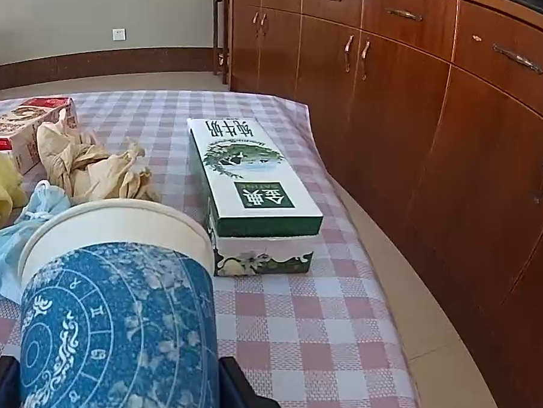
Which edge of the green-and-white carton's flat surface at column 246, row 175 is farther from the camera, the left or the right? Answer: right
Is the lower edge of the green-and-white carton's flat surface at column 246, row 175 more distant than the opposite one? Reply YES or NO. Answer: NO
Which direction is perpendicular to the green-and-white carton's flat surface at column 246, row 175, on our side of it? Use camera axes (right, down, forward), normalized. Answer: (0.15, -0.83, -0.54)
